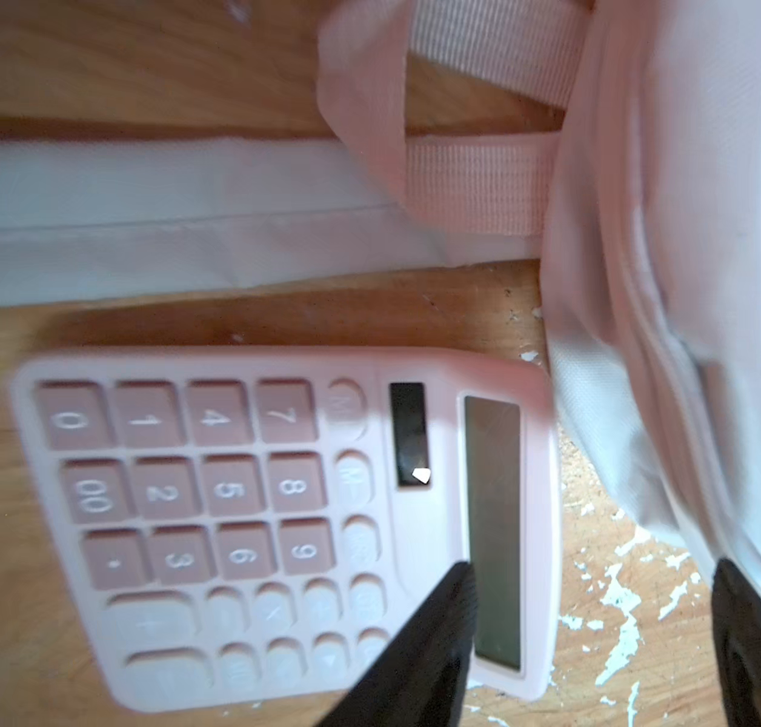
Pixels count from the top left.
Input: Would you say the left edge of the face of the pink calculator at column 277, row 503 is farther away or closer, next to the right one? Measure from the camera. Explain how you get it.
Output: Normal (right, down, forward): [-0.30, 0.30, -0.90]
Result: farther away
